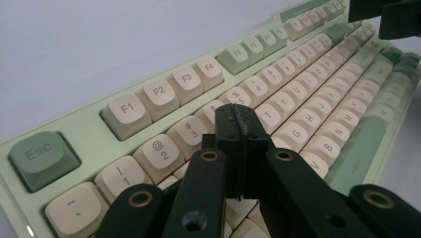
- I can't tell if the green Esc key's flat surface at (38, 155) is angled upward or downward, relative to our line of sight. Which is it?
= Up.
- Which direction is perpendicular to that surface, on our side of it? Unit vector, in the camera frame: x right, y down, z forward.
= x=0.38, y=-0.43, z=-0.82
